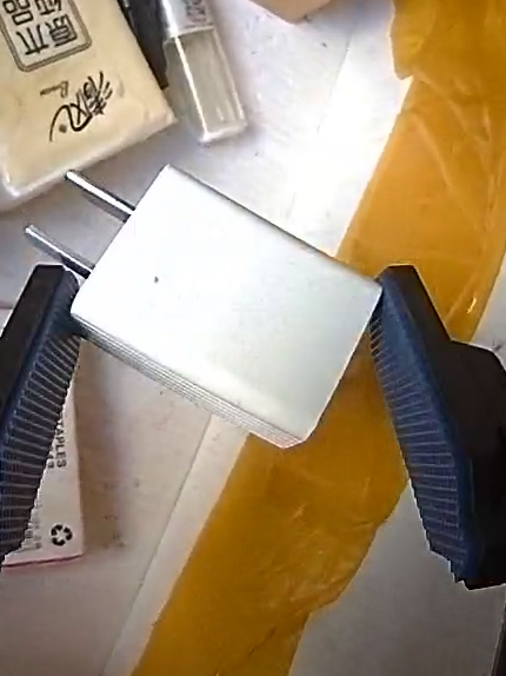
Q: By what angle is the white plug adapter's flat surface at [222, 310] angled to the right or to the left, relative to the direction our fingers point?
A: To the right by 7 degrees.
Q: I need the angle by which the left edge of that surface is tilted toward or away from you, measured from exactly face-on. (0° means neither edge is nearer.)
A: Toward me by 7 degrees.
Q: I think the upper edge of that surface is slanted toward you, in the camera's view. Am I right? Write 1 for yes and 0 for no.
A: 0
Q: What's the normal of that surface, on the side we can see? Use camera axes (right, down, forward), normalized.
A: x=0.15, y=-0.14, z=-0.98
